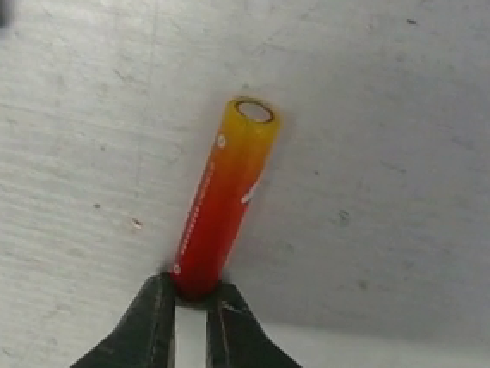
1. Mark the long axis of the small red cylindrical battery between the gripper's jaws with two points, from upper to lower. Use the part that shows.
x=256, y=99 and x=186, y=298
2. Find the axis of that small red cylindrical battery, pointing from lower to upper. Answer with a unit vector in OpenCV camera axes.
(0.29, -0.80, -0.53)
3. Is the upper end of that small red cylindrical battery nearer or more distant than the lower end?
nearer
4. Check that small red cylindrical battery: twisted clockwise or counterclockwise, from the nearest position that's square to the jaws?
clockwise
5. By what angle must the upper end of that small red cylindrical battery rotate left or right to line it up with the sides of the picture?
turn it 19 degrees left
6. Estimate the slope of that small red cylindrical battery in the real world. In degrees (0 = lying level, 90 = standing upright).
0 degrees
